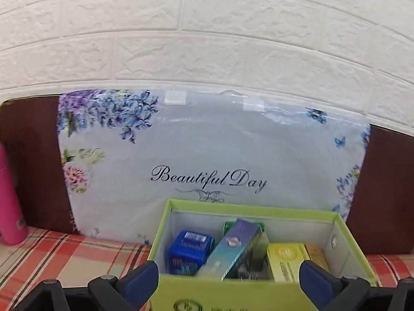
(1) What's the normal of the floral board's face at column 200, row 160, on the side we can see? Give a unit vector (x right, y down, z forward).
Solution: x=-0.05, y=0.31, z=-0.95
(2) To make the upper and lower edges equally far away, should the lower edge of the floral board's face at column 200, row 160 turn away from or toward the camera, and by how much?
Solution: Turn it toward the camera by 19 deg.
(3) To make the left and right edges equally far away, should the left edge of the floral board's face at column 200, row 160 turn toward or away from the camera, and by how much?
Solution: Turn it toward the camera by 5 deg.
